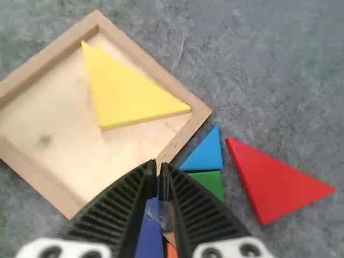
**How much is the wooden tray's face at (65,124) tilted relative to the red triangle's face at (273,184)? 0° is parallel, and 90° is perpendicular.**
2°.

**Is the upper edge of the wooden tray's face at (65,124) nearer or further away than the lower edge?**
Further away.

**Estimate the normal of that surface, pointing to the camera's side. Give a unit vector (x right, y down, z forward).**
x=0.19, y=-0.23, z=-0.95

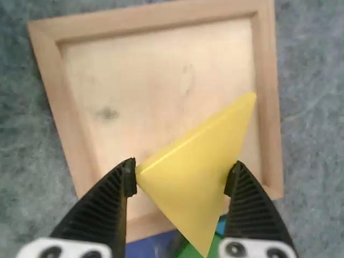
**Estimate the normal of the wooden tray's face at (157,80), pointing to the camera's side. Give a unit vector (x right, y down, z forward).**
x=0.23, y=0.23, z=-0.95

